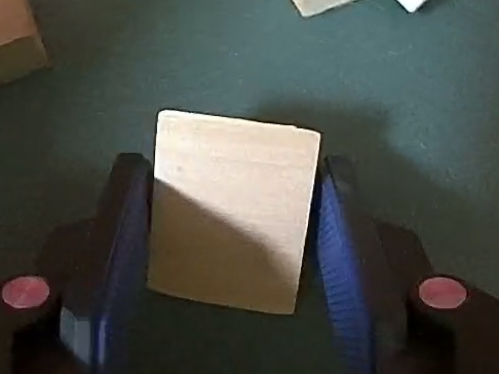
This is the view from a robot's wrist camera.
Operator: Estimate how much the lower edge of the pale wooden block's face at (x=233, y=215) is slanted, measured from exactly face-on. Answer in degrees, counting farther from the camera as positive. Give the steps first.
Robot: Normal (right, down, forward): x=-0.11, y=0.37, z=-0.92
Result: 24
